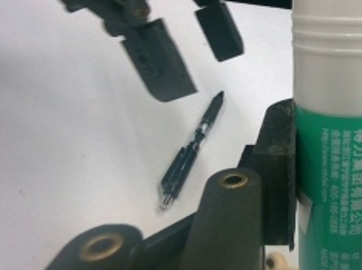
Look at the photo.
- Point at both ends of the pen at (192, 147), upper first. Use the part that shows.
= (223, 92) and (158, 207)
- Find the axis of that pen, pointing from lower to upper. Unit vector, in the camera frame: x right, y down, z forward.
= (0.38, -0.64, 0.67)
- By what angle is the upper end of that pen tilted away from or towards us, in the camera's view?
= 43° away
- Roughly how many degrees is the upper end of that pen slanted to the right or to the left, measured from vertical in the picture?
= 30° right
